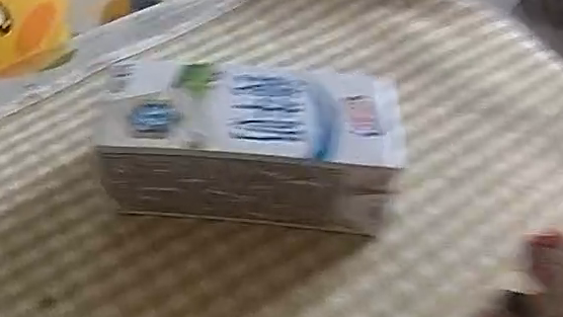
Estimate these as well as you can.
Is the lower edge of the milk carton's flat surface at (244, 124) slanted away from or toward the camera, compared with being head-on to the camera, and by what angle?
Toward the camera by 47°
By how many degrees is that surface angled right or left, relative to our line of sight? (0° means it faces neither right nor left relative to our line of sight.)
0°
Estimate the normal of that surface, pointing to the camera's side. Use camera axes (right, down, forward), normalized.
x=0.06, y=-0.69, z=-0.72
